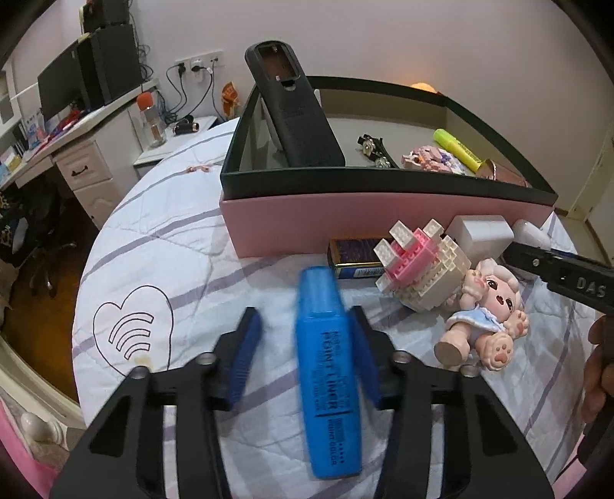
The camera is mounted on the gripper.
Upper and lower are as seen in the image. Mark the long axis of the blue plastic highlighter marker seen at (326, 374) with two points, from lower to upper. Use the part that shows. (338, 477) and (312, 267)
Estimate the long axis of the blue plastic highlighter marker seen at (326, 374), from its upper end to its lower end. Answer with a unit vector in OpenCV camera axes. [0.11, 0.83, -0.54]
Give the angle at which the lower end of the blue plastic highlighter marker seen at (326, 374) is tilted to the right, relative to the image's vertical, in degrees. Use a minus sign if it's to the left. 7
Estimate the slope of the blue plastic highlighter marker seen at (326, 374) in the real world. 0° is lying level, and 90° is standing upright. 5°.
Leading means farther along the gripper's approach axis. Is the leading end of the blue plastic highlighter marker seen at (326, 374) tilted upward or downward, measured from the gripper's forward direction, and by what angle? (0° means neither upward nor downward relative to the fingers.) Up by 42°.
